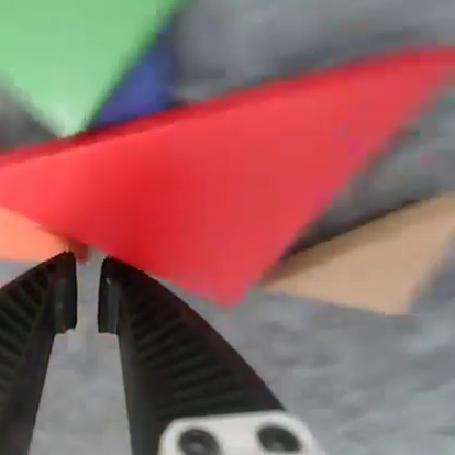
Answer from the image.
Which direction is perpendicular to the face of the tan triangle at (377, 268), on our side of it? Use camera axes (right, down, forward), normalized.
(0.08, 0.56, -0.83)
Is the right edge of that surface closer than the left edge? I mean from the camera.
no
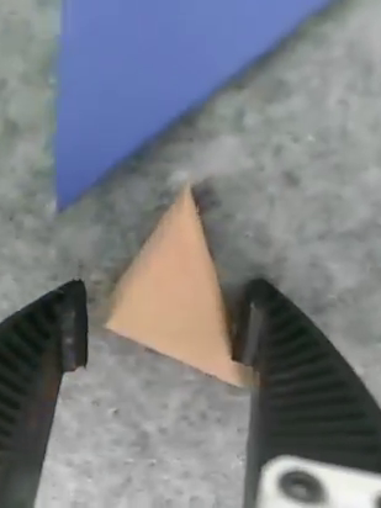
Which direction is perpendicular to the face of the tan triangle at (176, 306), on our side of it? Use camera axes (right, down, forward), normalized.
(0.02, 0.45, -0.89)
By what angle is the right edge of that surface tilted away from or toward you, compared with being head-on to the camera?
0°
